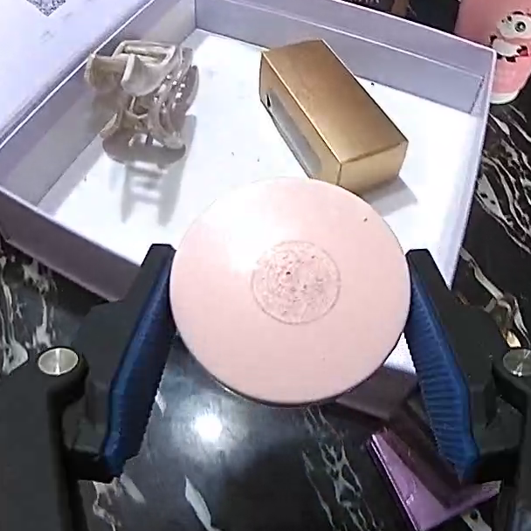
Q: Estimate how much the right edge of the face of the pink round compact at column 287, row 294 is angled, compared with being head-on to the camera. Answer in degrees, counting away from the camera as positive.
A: 3
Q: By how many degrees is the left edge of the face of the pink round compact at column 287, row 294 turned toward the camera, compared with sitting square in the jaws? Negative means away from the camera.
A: 2
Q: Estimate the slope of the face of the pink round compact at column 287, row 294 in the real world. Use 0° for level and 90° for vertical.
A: 12°
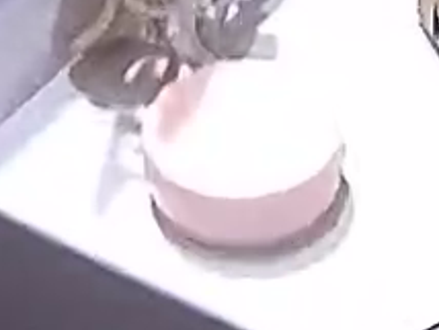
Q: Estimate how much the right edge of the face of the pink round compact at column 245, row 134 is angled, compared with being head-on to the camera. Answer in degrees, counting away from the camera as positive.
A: -1
